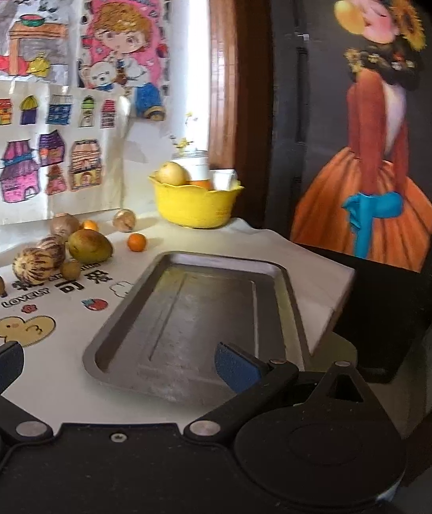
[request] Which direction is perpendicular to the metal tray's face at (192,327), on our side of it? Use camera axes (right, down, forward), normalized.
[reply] x=0.11, y=-0.92, z=-0.37
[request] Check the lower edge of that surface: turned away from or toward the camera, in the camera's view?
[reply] Toward the camera.
